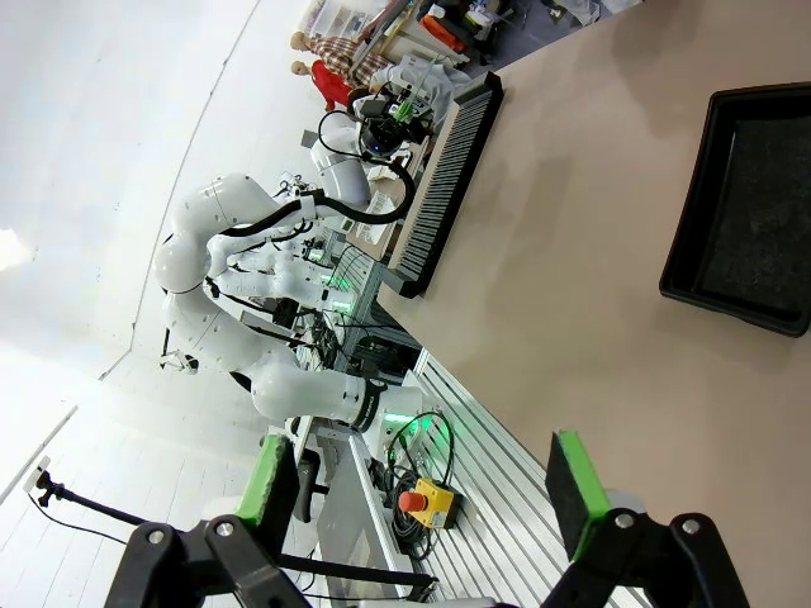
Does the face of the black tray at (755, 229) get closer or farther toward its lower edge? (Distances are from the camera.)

closer

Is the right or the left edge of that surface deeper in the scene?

left

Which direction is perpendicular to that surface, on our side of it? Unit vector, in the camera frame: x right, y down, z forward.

x=-0.90, y=-0.33, z=-0.30

